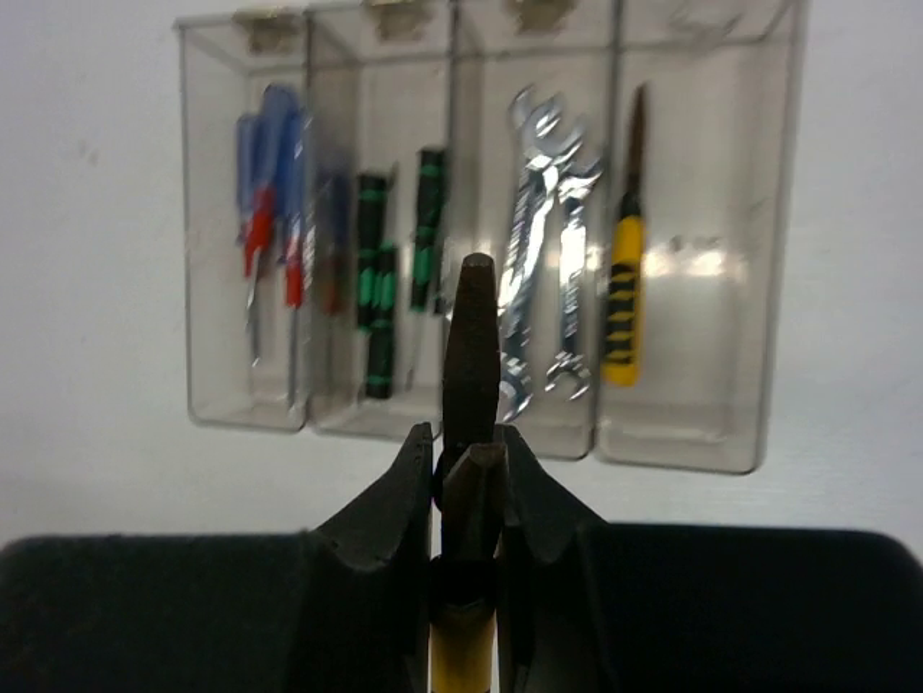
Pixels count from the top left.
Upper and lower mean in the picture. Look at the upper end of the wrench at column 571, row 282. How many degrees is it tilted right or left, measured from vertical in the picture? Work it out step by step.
Ends: upper column 576, row 159; lower column 567, row 400
Result: right by 2 degrees
